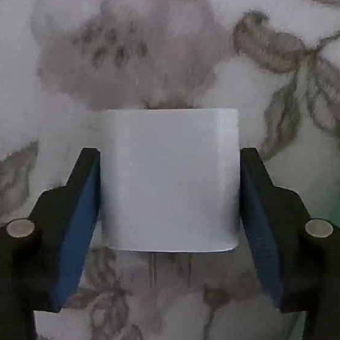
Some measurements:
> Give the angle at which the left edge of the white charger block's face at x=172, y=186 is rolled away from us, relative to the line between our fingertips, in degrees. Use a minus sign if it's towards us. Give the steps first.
Normal (right, down, forward): x=-0.02, y=0.15, z=-0.99
Line between the fingertips: x=1.00, y=0.00, z=0.02
Result: 2
